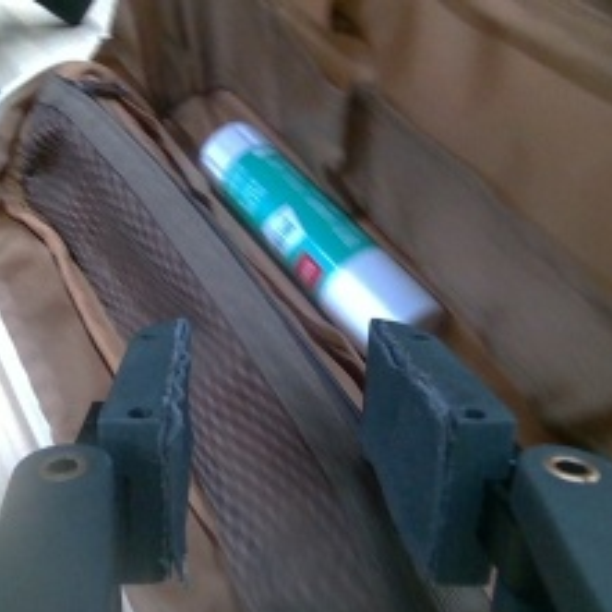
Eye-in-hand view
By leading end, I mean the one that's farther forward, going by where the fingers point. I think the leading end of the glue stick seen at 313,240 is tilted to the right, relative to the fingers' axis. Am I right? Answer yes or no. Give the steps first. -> Ends: upper 214,133; lower 412,346
Axis, lower to upper (right, down, forward): (-0.58, -0.69, 0.44)
Fingers: (-0.13, -0.27, 0.95)
Result: No.
